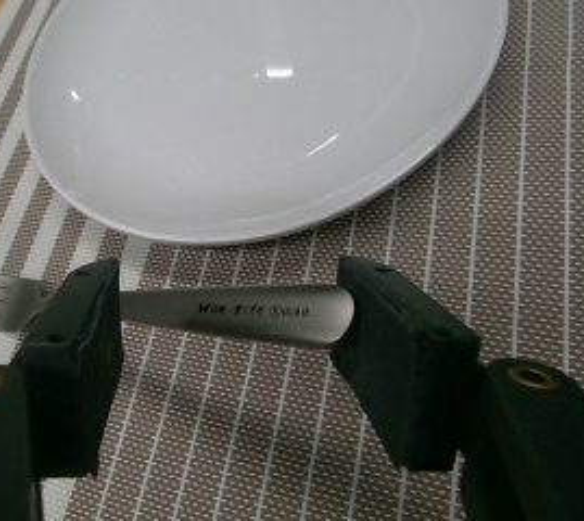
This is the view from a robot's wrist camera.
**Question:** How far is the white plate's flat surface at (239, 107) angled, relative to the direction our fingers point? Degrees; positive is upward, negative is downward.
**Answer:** 42

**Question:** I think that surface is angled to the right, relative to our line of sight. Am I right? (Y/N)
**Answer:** N

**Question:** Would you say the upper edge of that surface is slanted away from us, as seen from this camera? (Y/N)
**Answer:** Y

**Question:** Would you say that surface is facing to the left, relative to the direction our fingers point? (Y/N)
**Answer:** Y

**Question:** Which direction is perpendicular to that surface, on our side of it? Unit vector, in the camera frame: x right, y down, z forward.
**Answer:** [-0.09, -0.39, -0.92]

